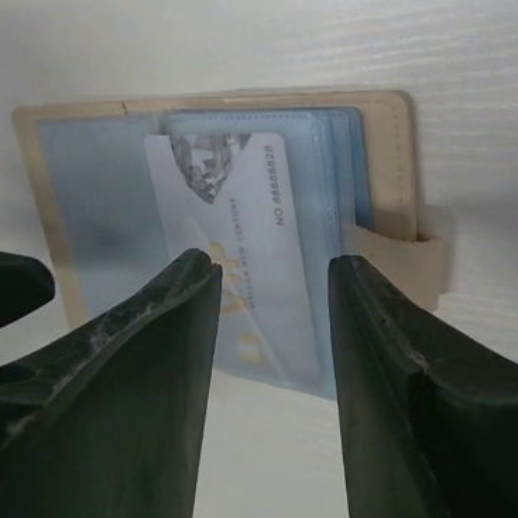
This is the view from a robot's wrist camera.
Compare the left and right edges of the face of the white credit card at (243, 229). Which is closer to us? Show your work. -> Normal (right, down, forward): [-0.55, 0.35, -0.76]
Result: Right.
